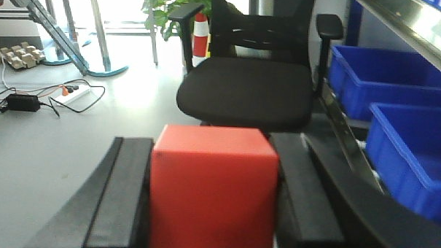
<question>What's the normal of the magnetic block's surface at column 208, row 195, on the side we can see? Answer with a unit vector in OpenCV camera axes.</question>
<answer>(0.05, 0.31, -0.95)</answer>
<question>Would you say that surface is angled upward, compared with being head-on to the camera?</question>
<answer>no</answer>
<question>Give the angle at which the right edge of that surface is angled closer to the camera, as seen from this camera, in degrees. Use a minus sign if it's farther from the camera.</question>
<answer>-1</answer>
